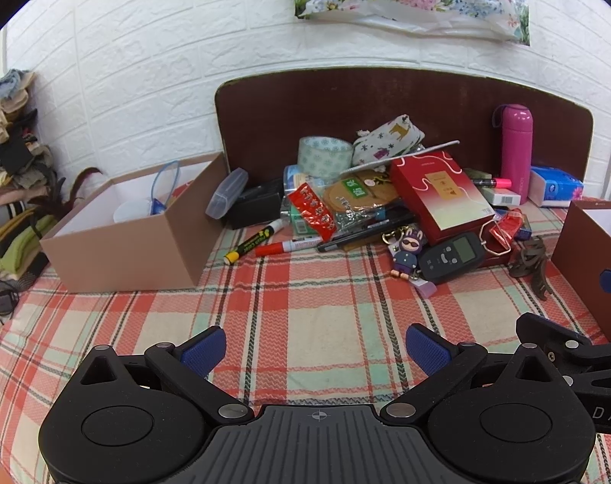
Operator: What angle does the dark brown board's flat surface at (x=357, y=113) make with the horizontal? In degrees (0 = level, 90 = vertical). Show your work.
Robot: Normal (right, down, forward): (-0.05, 0.53, -0.84)
Up: (-0.11, -0.81, -0.58)
Result: 86°
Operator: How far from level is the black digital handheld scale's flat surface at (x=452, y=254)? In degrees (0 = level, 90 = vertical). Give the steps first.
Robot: Normal (right, down, forward): (-0.44, -0.40, -0.80)
Up: (-0.11, -0.81, -0.58)
Result: 33°
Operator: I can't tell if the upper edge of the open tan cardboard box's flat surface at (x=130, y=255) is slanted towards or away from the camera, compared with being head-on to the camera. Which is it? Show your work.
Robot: Normal (right, down, forward): (-0.01, 0.58, -0.81)
Result: towards
